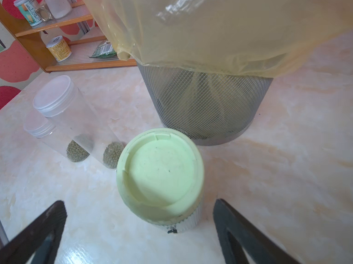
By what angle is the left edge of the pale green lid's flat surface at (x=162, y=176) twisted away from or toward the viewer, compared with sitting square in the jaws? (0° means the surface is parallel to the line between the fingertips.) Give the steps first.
Normal (right, down, forward): (-0.09, -0.49, -0.87)
Line between the fingertips: (0.97, 0.00, 0.24)
Result: 17 deg away from the viewer
